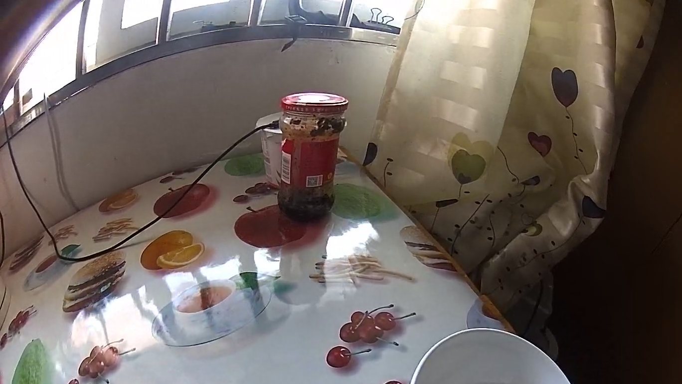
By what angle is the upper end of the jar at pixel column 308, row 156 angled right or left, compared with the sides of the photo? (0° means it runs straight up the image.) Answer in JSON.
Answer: {"direction": "right", "degrees": 6}
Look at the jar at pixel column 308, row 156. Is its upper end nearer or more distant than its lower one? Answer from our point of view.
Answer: Nearer.
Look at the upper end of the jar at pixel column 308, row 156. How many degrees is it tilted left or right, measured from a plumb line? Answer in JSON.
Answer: {"direction": "right", "degrees": 1}
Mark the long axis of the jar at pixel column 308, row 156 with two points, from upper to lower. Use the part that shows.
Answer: column 316, row 92 and column 303, row 222
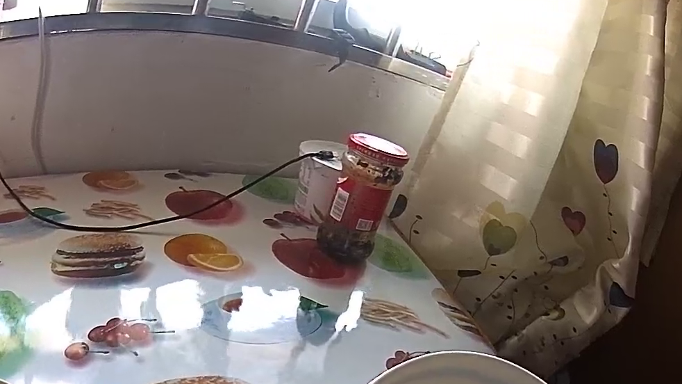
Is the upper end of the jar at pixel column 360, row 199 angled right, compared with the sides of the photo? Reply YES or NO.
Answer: YES
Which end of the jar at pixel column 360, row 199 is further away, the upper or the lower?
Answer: Lower.
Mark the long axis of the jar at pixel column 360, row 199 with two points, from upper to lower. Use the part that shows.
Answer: column 382, row 138 and column 338, row 261
